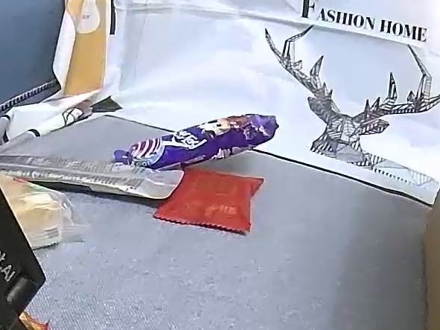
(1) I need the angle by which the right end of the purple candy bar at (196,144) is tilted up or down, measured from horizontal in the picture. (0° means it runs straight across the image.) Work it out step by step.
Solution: Ends: right (278,127); left (115,164)
Result: 13 degrees up
